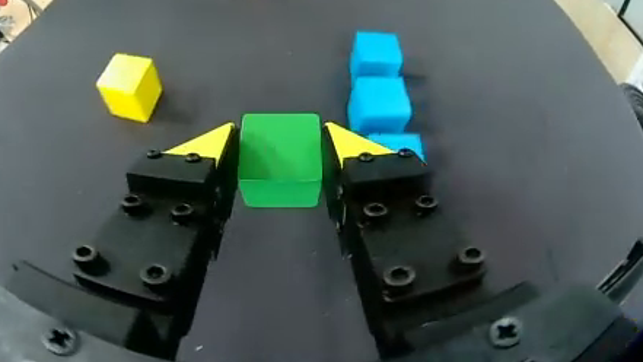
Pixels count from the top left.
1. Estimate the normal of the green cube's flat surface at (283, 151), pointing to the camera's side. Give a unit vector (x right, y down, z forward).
[0.08, -0.39, -0.92]
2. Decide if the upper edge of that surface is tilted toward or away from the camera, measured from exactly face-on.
Away from the camera.
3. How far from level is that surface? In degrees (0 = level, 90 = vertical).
3°.
